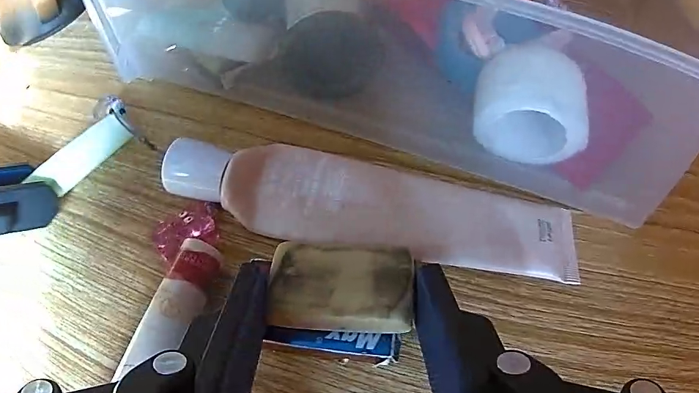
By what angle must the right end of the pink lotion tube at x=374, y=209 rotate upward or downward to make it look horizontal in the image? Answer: turn it 12° upward
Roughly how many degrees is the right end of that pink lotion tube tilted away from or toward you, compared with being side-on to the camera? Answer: 5° toward me
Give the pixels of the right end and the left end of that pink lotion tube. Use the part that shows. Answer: x=586, y=250 and x=162, y=162
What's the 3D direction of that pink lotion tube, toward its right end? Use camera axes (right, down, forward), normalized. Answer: x=0.97, y=0.20, z=-0.13
